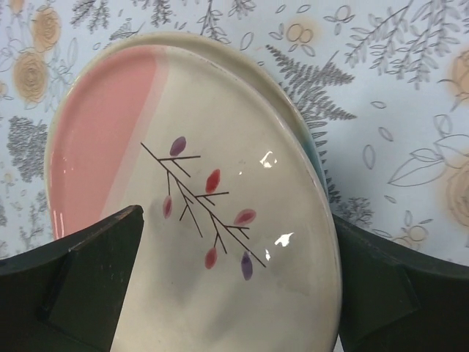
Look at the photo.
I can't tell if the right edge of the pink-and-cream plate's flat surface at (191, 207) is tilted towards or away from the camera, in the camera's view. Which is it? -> towards
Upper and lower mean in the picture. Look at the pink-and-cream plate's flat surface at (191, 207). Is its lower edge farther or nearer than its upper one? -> farther
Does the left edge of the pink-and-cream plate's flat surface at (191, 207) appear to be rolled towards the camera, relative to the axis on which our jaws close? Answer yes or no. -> no
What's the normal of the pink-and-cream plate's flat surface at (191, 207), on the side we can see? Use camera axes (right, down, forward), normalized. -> [-0.40, 0.09, -0.91]
